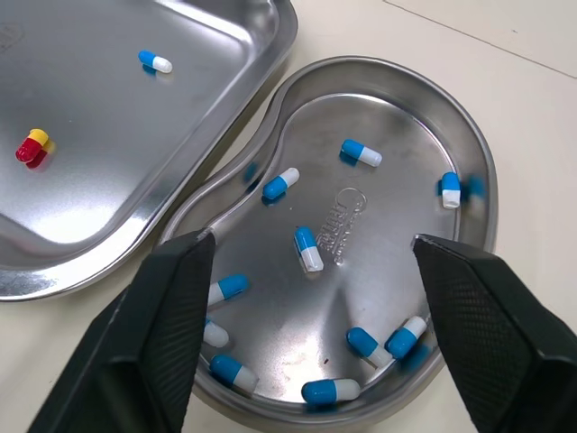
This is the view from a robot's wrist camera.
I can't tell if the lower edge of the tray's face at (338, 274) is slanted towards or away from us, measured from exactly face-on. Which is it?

Towards.

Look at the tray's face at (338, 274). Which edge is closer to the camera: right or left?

Left.

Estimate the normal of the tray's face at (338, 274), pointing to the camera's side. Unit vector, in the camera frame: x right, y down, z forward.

x=0.08, y=-0.45, z=-0.89

